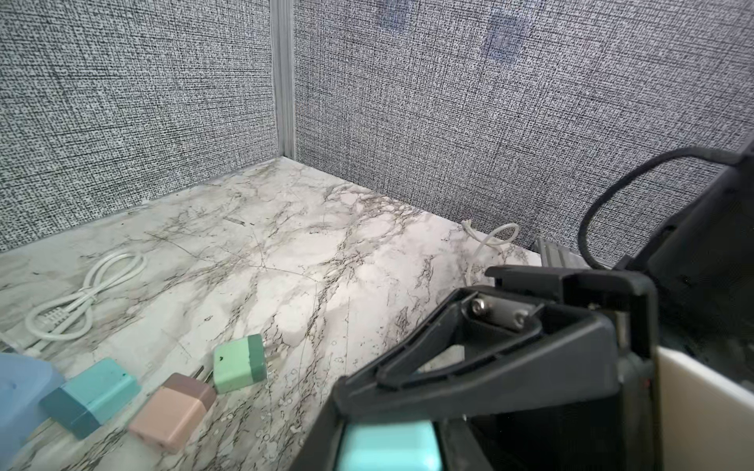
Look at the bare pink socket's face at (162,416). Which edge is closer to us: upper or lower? Lower
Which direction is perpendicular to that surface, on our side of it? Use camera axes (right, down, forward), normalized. [0.14, -0.76, -0.63]
